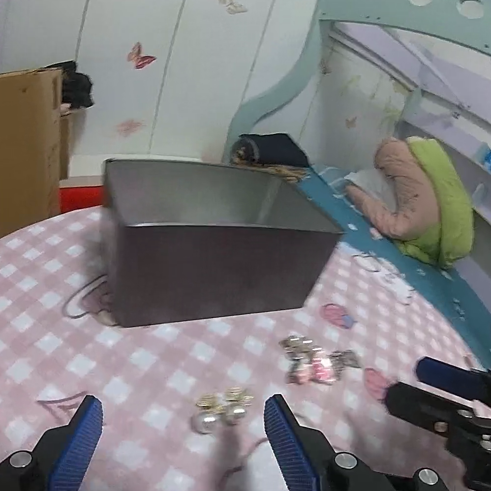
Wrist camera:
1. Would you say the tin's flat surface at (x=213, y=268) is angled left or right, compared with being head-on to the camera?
right
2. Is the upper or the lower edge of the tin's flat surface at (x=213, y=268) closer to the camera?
the upper edge
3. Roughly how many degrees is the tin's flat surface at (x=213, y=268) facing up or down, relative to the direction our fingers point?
down by 36°
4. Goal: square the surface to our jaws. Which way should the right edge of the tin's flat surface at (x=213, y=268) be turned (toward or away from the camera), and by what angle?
turn it toward the camera by 17°
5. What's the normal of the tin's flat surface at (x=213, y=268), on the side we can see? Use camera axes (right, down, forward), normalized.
(0.42, 0.58, -0.70)
